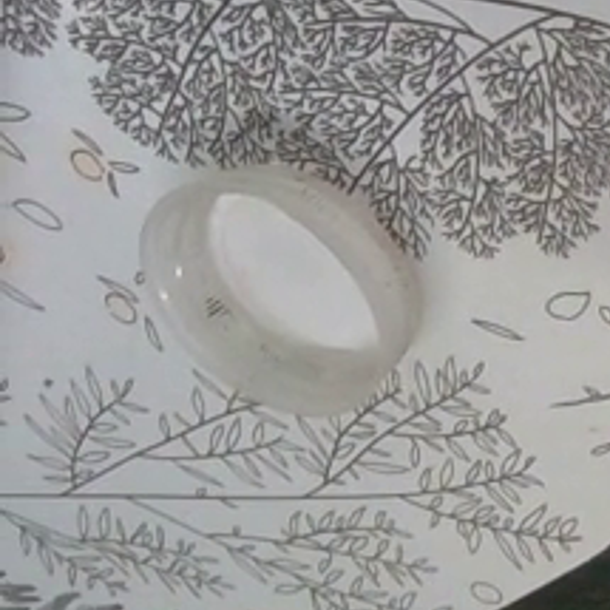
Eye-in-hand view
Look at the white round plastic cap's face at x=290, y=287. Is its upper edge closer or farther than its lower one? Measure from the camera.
closer
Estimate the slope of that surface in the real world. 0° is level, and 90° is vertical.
3°
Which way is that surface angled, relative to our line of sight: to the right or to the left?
to the left
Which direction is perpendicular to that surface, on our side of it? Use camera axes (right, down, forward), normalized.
x=-0.55, y=0.48, z=-0.68
